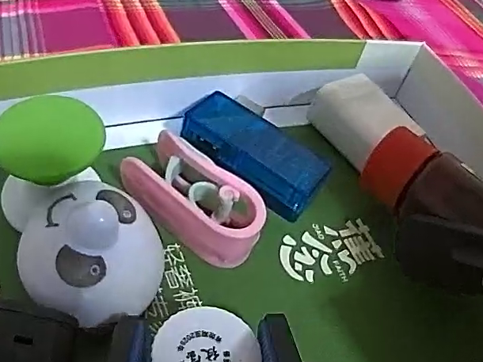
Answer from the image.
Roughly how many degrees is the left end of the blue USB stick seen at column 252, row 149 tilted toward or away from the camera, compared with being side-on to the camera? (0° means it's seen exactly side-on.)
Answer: Away from the camera by 14°.
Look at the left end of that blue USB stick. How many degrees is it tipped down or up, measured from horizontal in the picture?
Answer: Up by 37°.
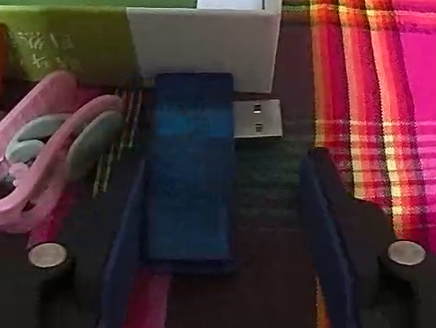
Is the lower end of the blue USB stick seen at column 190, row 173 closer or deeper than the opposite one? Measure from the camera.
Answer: Closer.
